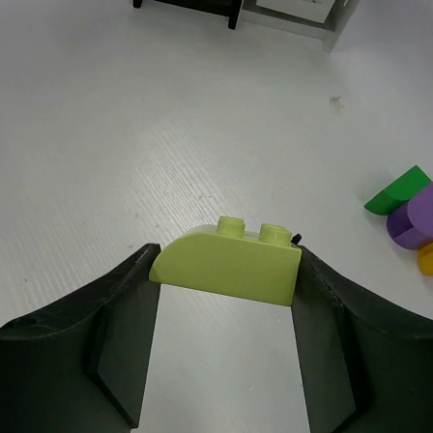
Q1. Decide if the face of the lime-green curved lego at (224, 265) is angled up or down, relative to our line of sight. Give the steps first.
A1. Normal (right, down, forward): x=-0.05, y=0.10, z=-0.99
Result: down

